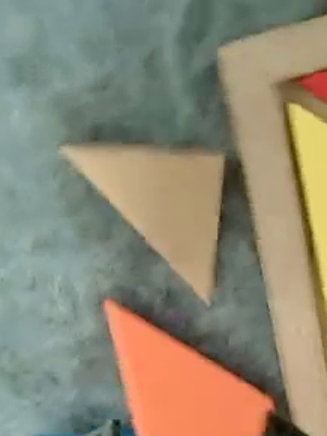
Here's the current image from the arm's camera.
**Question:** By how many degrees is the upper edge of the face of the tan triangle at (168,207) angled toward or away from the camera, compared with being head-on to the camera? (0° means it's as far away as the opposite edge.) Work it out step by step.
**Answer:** Normal (right, down, forward): (0.09, 0.26, -0.96)
Result: 14 degrees toward.

